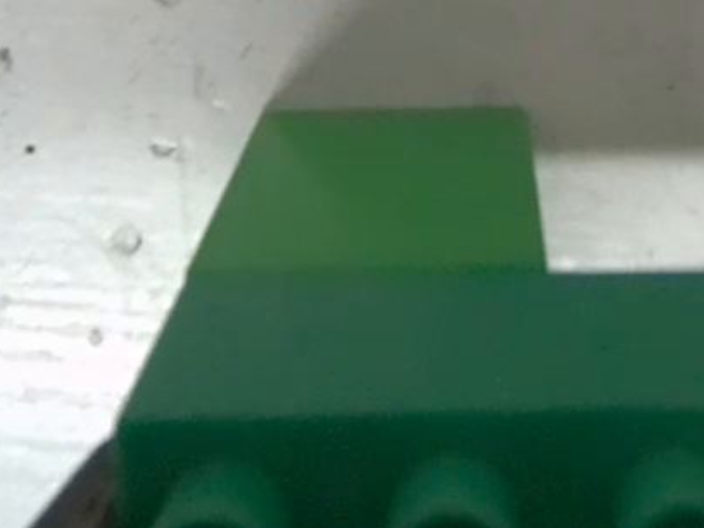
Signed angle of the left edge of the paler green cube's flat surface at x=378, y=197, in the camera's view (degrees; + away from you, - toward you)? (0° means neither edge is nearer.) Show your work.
Normal (right, down, forward): [-0.01, -0.90, -0.43]
Result: 0
